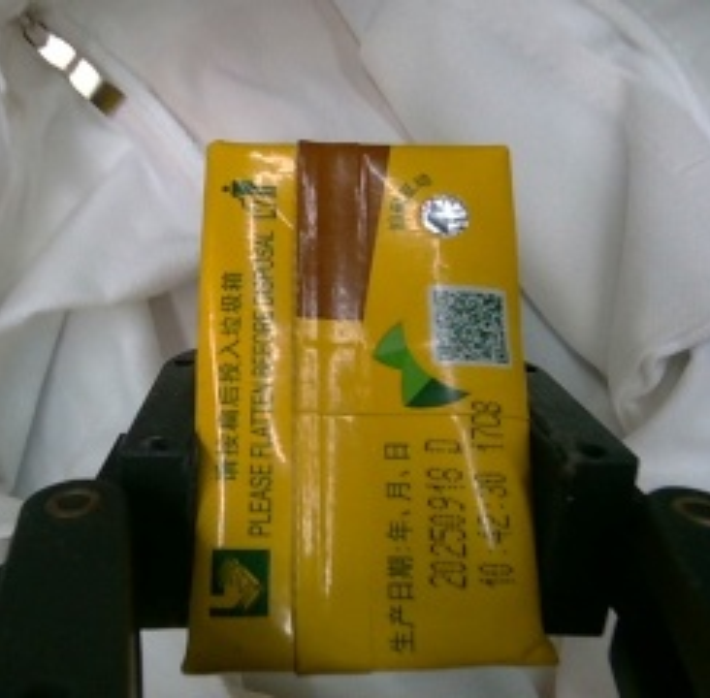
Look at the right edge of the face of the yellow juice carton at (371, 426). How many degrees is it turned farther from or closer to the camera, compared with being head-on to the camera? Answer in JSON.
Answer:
{"direction": "farther", "degrees": 7}
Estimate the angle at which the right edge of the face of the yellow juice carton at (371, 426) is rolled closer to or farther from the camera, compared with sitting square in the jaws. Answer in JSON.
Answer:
{"direction": "closer", "degrees": 1}
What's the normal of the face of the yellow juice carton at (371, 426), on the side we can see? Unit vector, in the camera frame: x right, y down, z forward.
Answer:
x=0.10, y=-0.19, z=-0.98
